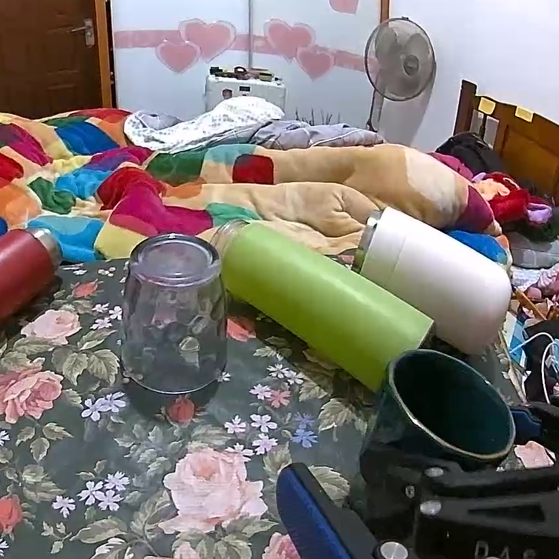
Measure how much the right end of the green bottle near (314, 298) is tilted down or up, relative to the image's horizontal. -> 32° down
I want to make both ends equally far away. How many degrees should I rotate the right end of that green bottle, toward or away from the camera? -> turn it 19° away from the camera
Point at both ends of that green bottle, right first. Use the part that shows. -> (411, 365) and (210, 237)
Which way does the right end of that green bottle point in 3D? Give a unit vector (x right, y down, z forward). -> [0.80, 0.46, -0.39]
